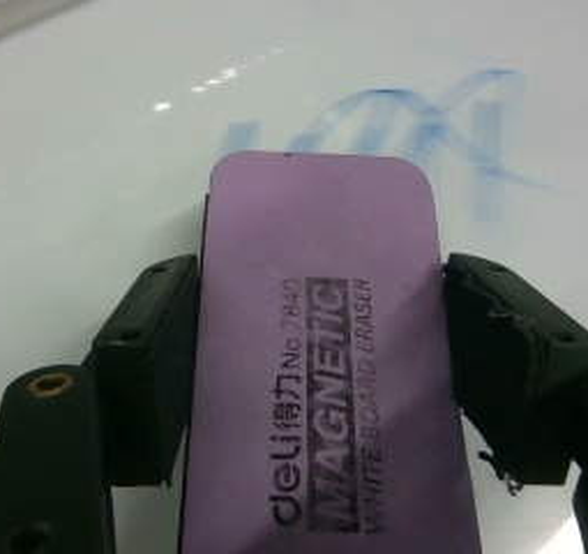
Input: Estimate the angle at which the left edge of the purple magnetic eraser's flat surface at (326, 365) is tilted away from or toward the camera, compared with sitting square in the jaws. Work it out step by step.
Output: Normal (right, down, forward): x=0.08, y=-0.44, z=-0.89
Line between the fingertips: x=1.00, y=0.00, z=0.04
Result: 3 deg toward the camera.
